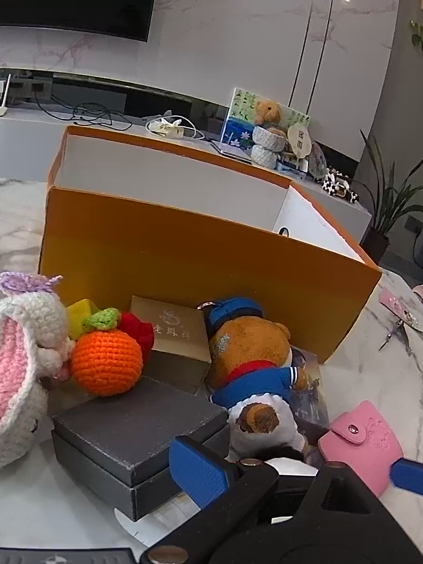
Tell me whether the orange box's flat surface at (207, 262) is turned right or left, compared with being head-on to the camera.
right

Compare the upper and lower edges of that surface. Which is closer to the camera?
upper

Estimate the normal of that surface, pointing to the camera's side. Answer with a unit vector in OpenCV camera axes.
x=0.23, y=0.56, z=-0.80

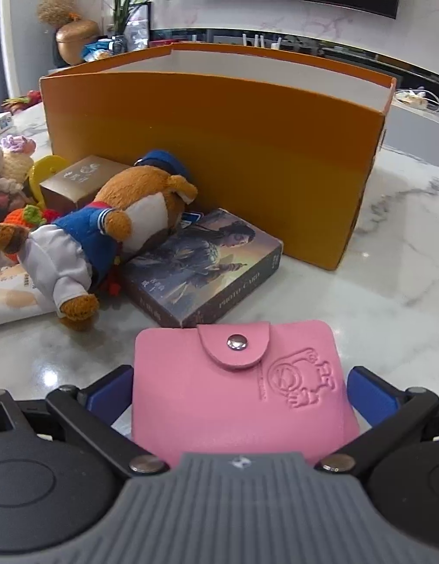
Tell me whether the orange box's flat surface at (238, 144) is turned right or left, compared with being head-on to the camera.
left

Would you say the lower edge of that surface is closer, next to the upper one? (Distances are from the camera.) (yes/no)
no

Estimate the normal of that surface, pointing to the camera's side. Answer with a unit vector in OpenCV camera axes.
x=-0.48, y=0.63, z=-0.61

